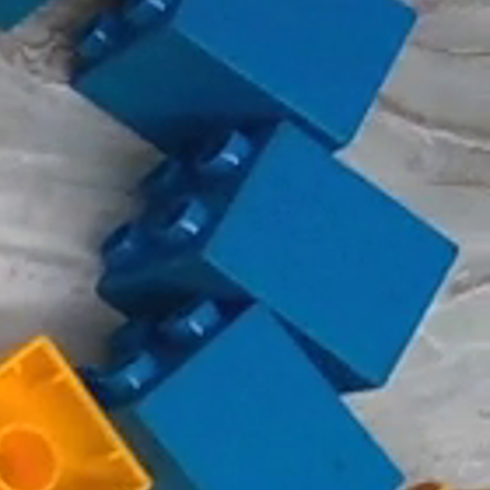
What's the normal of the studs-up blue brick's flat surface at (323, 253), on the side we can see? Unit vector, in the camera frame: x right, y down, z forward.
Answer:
x=0.59, y=-0.22, z=-0.78
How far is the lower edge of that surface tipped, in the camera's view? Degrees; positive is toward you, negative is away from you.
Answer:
16
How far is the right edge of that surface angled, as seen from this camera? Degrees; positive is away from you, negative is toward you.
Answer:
40
